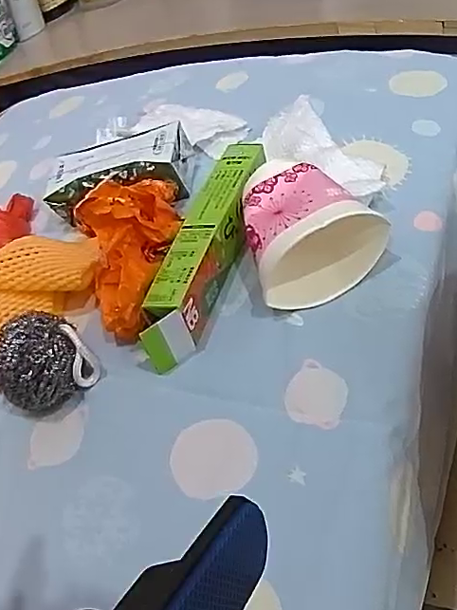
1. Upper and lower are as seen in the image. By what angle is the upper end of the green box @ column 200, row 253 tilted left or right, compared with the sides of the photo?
Right by 21°.
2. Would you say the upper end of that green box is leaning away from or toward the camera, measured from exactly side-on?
Away.
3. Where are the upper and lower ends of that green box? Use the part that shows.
column 248, row 138 and column 161, row 372
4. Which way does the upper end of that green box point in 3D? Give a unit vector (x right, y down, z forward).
[0.26, -0.83, 0.50]
